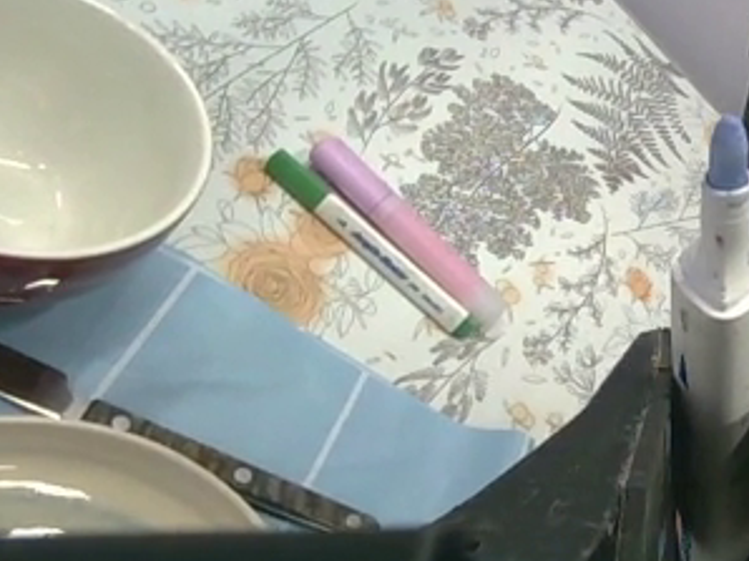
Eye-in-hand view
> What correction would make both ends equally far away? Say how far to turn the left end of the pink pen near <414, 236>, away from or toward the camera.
turn it away from the camera by 3°
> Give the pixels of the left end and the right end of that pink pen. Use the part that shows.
<315, 143> and <507, 324>
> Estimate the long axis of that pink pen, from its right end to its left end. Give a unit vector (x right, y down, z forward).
[-0.72, -0.69, -0.05]
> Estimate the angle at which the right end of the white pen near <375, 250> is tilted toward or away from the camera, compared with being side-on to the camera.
toward by 1°
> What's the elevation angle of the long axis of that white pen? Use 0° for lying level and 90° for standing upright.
1°
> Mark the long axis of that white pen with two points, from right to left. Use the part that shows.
<473, 339> and <271, 156>
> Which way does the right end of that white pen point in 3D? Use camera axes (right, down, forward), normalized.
[0.73, 0.69, 0.00]
